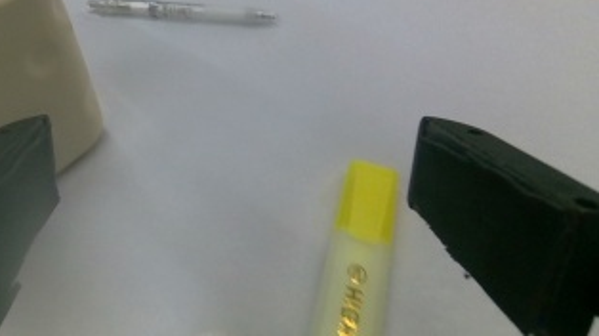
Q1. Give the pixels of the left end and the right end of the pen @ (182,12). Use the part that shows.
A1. (88,5) and (275,19)

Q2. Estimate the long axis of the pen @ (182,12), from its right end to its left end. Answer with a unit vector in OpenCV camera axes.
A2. x=-0.99, y=-0.14, z=-0.04

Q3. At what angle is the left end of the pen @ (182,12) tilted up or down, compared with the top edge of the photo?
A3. Up by 5°

